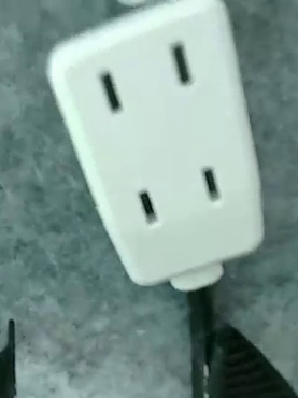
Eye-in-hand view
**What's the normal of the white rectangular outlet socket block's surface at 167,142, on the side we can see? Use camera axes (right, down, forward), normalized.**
(0.12, 0.27, -0.96)

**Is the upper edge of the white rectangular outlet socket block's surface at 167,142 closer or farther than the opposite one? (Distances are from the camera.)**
Closer

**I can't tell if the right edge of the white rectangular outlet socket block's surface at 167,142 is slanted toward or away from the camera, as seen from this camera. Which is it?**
Away

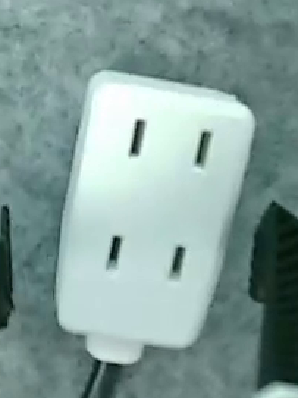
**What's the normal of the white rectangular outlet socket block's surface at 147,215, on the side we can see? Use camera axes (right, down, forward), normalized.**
(0.08, 0.31, -0.95)

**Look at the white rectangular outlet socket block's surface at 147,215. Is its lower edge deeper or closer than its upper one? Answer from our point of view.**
Deeper

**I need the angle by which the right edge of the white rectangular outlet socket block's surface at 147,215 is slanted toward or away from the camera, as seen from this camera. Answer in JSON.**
{"direction": "away", "degrees": 5}

